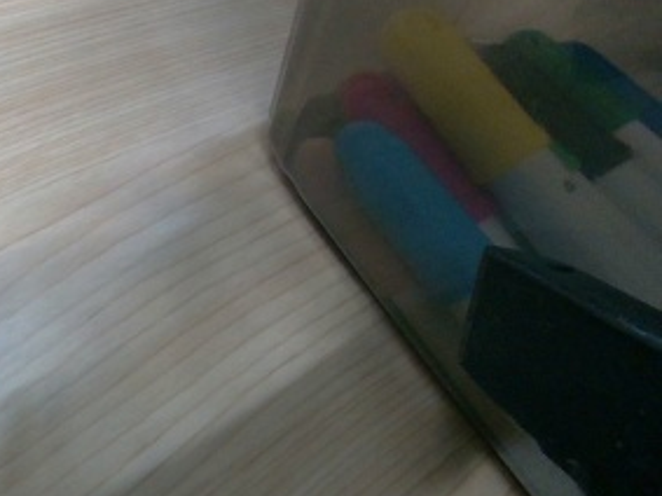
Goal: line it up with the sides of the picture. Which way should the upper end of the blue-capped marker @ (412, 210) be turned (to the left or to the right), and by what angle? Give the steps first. Ends: upper (349, 124); lower (480, 302)
Result: turn it to the right by 36°
